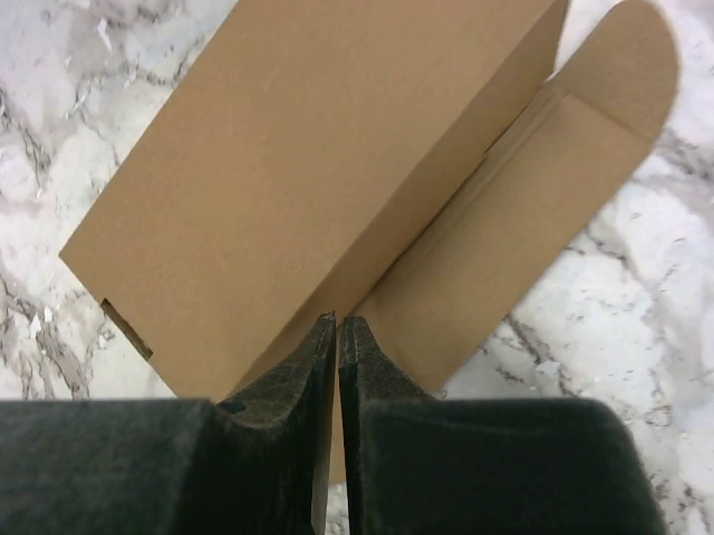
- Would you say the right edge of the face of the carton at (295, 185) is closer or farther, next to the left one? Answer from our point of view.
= Closer
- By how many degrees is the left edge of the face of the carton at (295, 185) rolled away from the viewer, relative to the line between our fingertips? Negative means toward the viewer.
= 17
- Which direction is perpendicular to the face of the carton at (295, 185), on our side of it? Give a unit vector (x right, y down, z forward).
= (-0.28, -0.06, -0.96)
